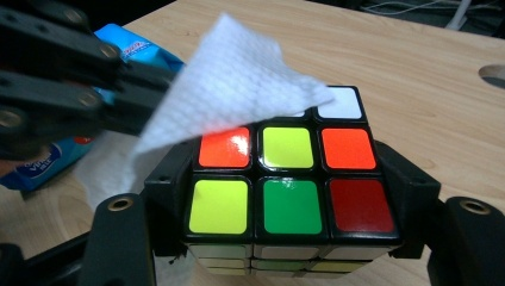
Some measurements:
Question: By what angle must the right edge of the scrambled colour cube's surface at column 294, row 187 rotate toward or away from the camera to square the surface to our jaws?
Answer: turn it away from the camera by 2 degrees

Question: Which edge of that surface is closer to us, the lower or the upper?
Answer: the lower edge

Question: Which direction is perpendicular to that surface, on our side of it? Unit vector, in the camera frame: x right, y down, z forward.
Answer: (-0.03, -0.58, -0.82)

